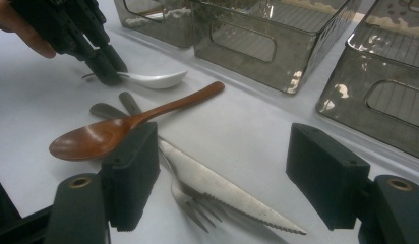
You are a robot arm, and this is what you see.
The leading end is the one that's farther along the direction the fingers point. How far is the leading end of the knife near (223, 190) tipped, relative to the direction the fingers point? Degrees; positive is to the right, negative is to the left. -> -56
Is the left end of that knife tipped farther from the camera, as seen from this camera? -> Yes
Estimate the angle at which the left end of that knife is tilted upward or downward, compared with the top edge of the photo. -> 31° upward
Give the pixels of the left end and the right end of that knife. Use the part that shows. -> (154, 148) and (303, 239)
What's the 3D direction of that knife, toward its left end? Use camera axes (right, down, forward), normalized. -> [-0.82, -0.38, 0.43]
